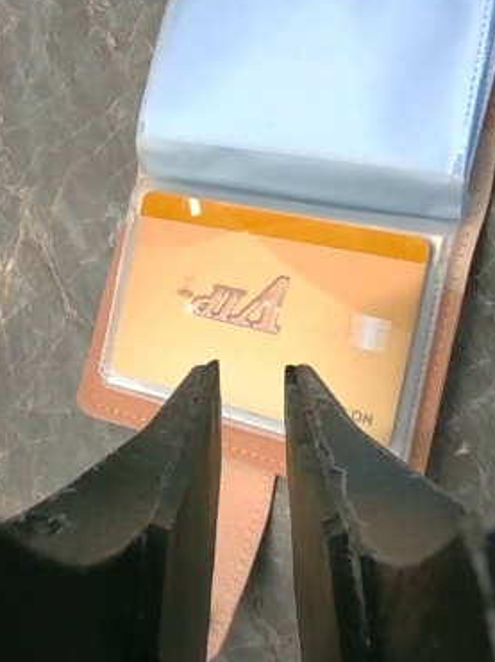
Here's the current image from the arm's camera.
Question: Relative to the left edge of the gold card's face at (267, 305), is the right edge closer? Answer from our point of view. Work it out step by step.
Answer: Normal (right, down, forward): [-0.43, 0.02, -0.90]
Result: yes

